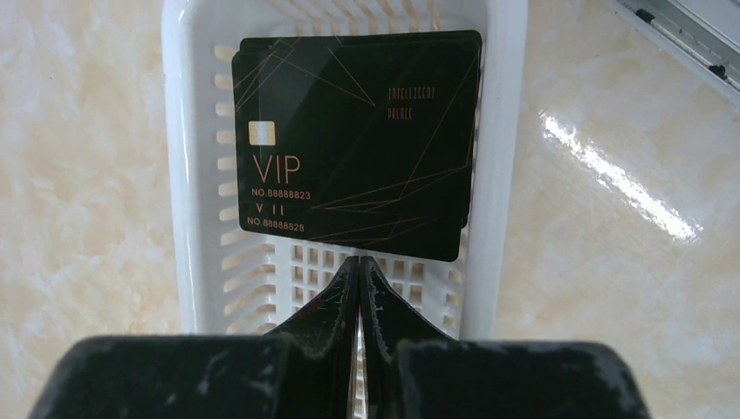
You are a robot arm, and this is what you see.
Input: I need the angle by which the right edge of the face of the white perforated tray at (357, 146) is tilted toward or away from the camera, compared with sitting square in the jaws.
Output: Toward the camera by 17°
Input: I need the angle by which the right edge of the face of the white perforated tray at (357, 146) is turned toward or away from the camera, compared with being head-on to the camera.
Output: Toward the camera by 18°
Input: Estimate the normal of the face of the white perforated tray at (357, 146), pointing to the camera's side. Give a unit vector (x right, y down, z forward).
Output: (-0.28, 0.21, -0.94)
